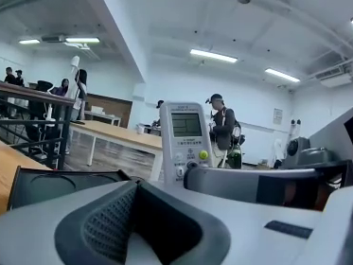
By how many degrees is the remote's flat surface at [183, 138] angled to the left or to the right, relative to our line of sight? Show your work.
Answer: Normal (right, down, forward): (0.26, -0.23, -0.94)
Result: 18° right
